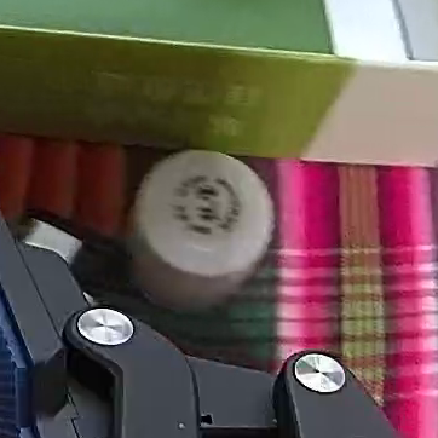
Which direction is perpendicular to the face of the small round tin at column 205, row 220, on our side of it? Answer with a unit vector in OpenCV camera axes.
(0.23, -0.44, -0.87)
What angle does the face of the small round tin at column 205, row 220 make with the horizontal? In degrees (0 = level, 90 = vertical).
1°
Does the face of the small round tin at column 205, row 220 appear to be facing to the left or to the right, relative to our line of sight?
to the right
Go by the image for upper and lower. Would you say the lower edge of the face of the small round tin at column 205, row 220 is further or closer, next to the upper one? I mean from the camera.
closer
